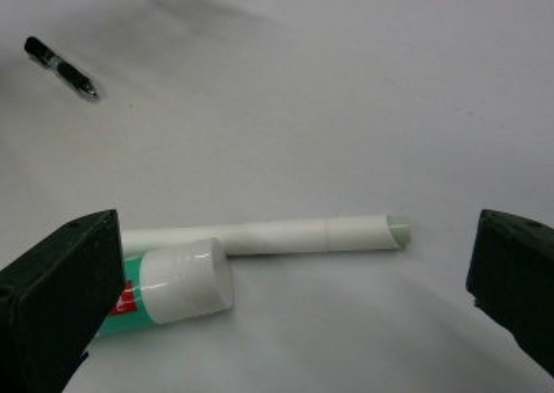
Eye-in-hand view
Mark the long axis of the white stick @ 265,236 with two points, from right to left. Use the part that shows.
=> 410,234 and 122,238
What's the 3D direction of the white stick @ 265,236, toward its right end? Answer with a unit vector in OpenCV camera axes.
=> (0.99, -0.04, -0.15)
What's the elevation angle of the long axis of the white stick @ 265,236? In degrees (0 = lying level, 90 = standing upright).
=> 2°
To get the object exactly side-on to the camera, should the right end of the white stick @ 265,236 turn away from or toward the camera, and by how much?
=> turn it 12° away from the camera
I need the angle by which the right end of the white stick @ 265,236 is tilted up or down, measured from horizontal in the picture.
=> 1° up
